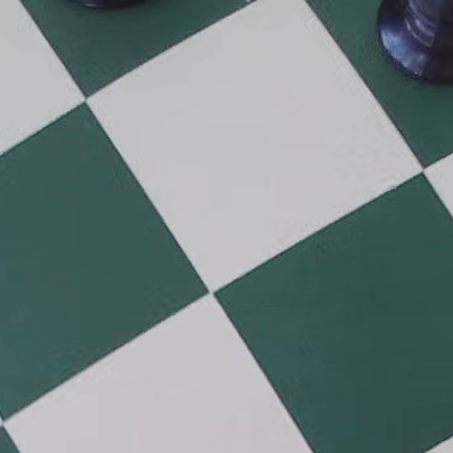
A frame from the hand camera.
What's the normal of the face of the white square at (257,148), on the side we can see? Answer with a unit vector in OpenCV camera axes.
x=-0.05, y=-0.11, z=-0.99
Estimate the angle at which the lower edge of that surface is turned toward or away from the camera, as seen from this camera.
Toward the camera by 10°.
